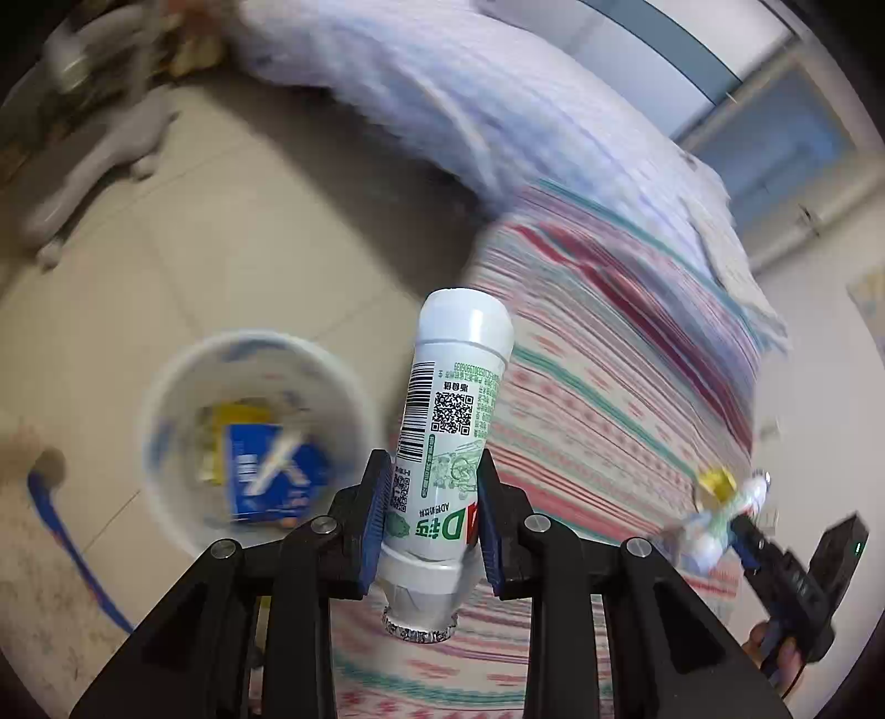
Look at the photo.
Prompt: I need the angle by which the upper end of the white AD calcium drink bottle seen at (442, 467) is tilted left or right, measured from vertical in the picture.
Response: right by 8 degrees

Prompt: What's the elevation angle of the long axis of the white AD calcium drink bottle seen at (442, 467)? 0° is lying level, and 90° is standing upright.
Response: 7 degrees

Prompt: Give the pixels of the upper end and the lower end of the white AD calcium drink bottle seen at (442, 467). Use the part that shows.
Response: (465, 289) and (416, 641)

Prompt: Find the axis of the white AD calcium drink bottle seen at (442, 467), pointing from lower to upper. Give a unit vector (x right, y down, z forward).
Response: [0.13, -0.94, 0.31]

